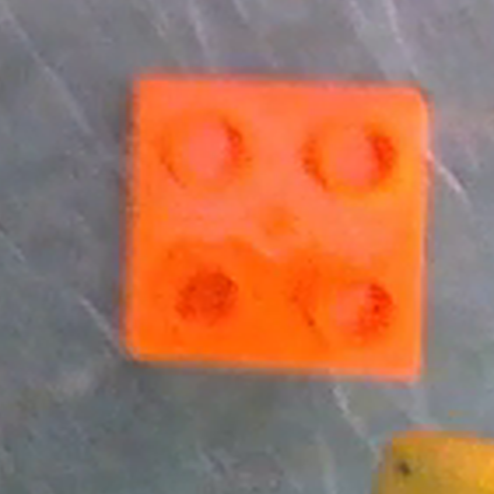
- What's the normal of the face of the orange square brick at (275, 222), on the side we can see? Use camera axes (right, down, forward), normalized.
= (0.10, 0.11, -0.99)
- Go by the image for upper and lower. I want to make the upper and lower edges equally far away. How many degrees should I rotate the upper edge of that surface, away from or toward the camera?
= turn it 5 degrees away from the camera
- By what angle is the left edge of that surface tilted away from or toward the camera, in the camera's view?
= 7 degrees toward
